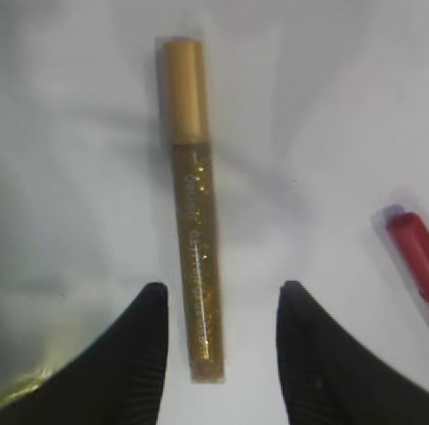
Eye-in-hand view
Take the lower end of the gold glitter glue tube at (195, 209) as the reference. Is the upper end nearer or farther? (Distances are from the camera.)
Nearer
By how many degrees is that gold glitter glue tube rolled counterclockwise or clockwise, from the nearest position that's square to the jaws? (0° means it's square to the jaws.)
4° counterclockwise
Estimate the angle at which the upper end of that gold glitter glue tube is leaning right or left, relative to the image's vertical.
4° left
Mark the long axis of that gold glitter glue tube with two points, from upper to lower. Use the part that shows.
(183, 39) and (207, 383)
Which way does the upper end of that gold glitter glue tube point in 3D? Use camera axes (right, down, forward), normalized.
[-0.05, -0.94, -0.32]
